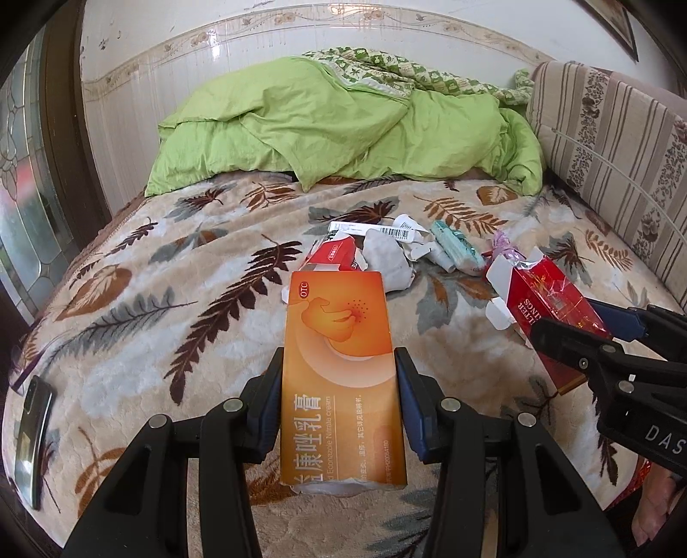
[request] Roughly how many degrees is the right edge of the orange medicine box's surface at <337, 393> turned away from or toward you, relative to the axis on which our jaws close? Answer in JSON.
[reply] {"direction": "away", "degrees": 6}
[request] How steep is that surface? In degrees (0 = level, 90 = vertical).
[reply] 13 degrees
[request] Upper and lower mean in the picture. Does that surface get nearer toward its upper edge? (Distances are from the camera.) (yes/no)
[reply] no
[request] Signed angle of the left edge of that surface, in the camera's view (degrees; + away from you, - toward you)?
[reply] -6
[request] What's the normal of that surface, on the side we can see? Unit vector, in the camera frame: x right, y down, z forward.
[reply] [0.12, -0.66, -0.74]
